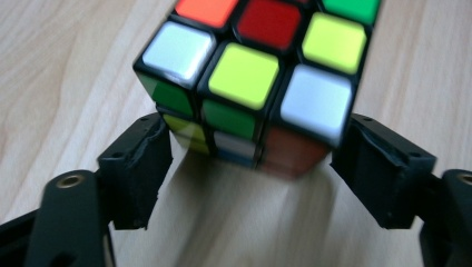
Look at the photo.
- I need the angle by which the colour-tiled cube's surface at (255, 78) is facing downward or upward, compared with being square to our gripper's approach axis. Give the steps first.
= Normal (right, down, forward): x=0.01, y=-0.25, z=-0.97
Fingers: x=0.00, y=-0.30, z=0.95
Result: 32° up.
